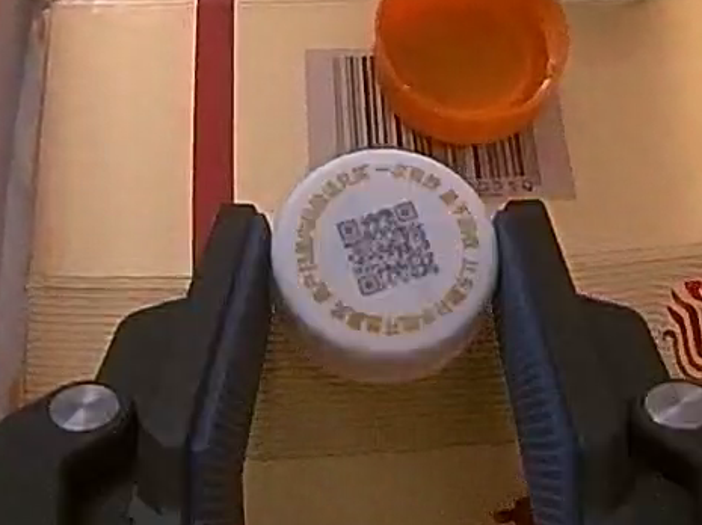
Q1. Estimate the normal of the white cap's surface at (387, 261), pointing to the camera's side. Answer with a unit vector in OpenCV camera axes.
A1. (0.04, -0.28, -0.96)

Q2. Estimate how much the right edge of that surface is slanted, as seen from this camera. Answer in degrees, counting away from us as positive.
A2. 5

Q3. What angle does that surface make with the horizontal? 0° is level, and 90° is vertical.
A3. 5°

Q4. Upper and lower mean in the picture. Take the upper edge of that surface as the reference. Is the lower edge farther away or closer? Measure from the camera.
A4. closer

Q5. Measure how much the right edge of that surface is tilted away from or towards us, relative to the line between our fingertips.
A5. away by 3°

